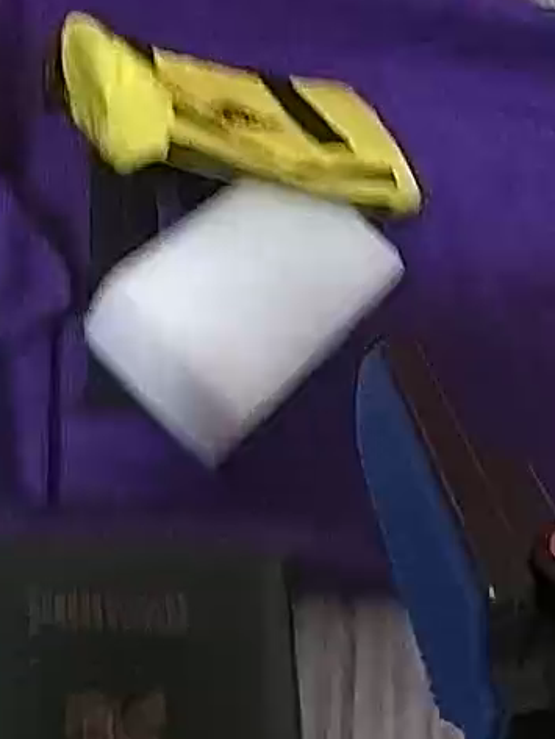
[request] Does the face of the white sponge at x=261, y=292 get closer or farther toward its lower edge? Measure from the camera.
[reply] Closer
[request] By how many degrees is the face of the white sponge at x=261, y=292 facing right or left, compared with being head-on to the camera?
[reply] Right by 26°
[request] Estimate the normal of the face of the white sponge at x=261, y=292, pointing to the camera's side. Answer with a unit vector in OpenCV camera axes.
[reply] [0.40, -0.39, -0.83]
